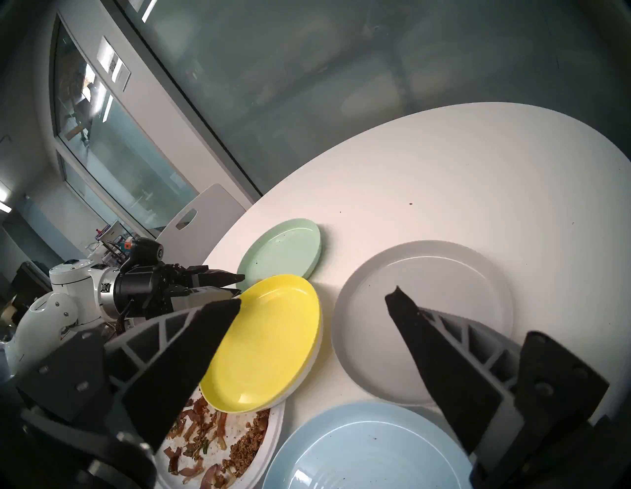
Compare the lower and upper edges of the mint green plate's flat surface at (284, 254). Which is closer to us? The lower edge
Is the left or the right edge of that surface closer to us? The right edge
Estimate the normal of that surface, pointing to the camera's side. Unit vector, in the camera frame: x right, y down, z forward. x=-0.48, y=-0.66, z=-0.57
